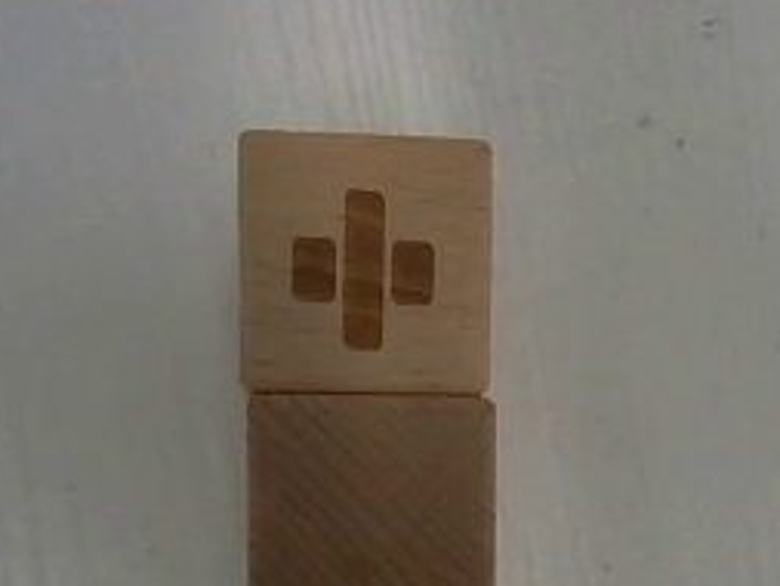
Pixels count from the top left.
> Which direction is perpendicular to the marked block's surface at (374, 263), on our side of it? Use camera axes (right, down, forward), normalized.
x=0.13, y=-0.17, z=-0.98
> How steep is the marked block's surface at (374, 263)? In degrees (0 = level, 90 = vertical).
3°
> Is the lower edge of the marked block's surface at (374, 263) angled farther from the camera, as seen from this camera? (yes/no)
No
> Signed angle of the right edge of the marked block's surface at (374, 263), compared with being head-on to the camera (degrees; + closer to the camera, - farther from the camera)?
-7
